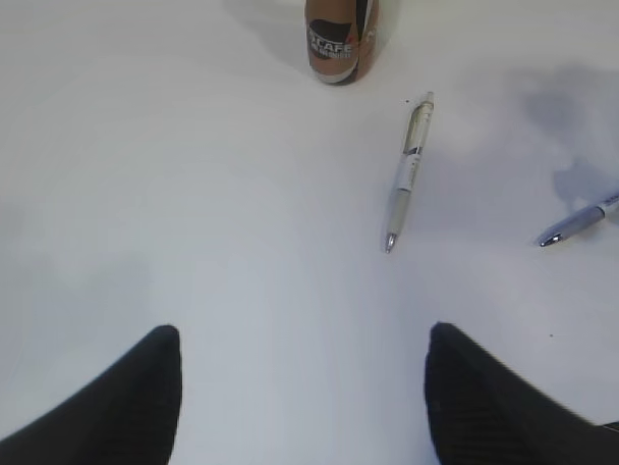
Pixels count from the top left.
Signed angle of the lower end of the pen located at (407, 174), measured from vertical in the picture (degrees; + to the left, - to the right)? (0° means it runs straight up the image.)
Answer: 13
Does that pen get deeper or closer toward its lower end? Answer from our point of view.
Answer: Closer
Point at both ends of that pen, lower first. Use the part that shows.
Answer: (389, 253) and (427, 91)
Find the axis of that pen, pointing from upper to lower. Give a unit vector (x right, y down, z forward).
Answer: [-0.26, 0.94, -0.24]
